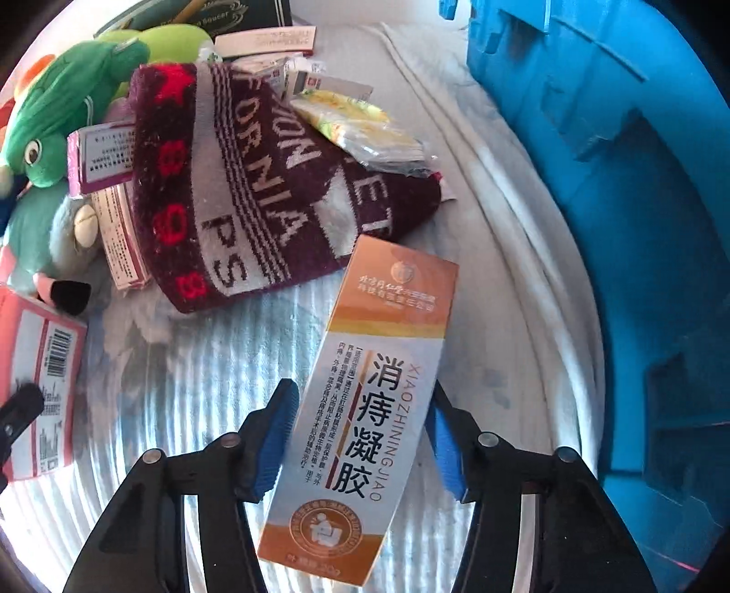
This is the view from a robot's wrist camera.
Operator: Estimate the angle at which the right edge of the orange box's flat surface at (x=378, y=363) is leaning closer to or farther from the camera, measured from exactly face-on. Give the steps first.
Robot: Normal (right, down, forward): x=0.05, y=-0.31, z=-0.95
Result: 5 degrees farther from the camera
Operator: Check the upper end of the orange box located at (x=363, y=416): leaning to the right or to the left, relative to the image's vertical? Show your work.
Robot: Ends: upper (x=404, y=246); lower (x=315, y=579)
Result: to the right
